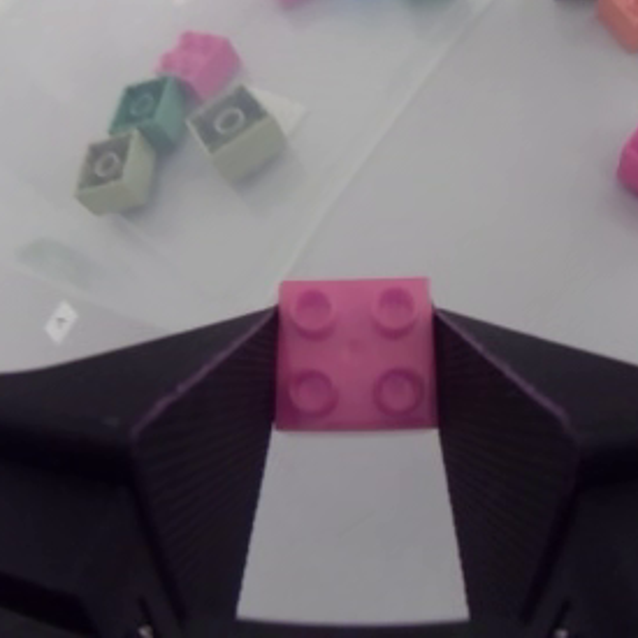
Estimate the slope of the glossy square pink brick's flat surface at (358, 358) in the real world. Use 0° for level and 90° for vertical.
17 degrees
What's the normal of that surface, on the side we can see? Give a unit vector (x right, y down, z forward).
(-0.11, -0.12, -0.99)
